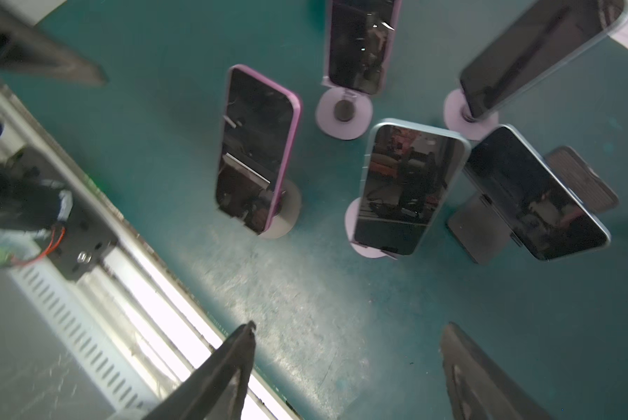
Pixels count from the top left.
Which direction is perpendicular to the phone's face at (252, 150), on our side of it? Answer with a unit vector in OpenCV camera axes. (-0.43, 0.42, -0.80)
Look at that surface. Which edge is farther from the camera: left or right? left
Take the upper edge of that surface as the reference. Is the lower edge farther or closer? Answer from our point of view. farther
